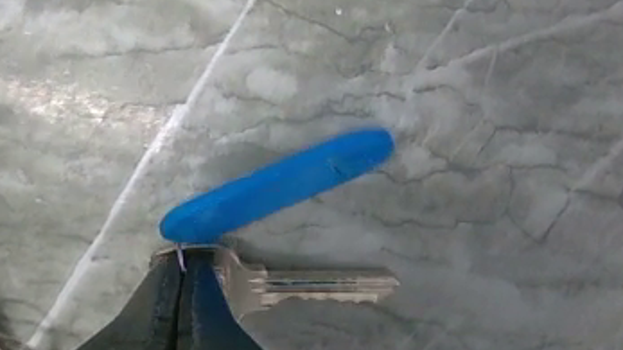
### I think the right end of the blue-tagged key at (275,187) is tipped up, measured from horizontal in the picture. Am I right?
Yes.

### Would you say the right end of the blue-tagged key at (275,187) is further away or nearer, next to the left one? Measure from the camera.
Nearer.

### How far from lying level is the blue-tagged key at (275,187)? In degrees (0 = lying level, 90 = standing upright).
0°.

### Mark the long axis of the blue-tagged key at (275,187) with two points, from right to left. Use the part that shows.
(391,135) and (163,237)

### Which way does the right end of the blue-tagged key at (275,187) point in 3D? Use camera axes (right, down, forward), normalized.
(0.90, -0.41, -0.15)

